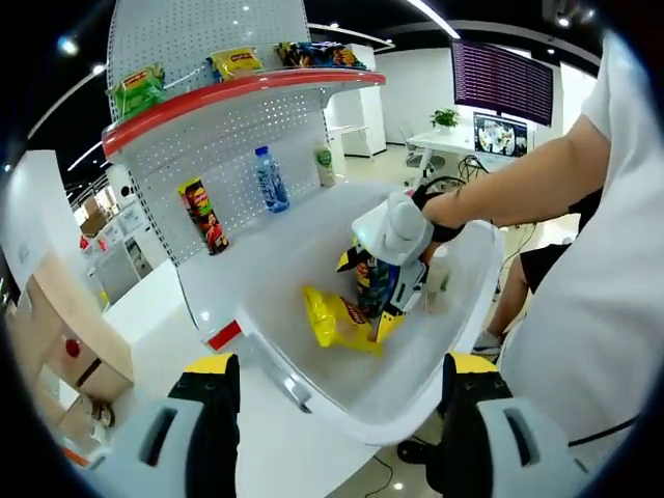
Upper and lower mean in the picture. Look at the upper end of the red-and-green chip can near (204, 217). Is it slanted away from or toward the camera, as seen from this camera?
toward
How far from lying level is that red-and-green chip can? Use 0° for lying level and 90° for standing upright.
88 degrees
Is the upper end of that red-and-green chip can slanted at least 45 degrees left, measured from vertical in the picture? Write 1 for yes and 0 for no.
0
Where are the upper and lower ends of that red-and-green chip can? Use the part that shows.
(188, 181) and (222, 251)
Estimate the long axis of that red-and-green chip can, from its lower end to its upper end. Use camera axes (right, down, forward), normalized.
[-0.20, -0.78, -0.59]
